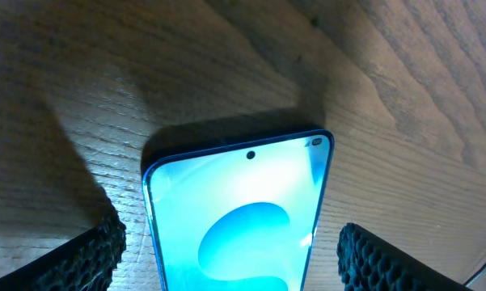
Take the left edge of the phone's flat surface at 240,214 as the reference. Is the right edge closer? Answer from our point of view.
No

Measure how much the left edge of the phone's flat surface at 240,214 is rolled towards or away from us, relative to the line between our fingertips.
21 deg towards

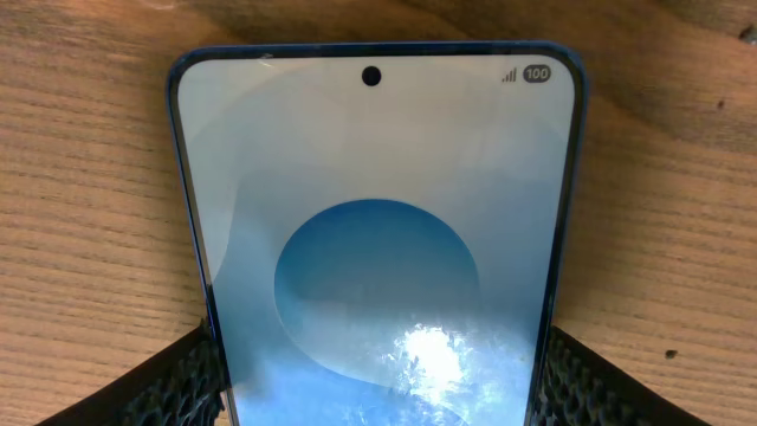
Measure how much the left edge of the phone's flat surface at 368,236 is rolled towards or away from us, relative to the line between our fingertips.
1 deg away

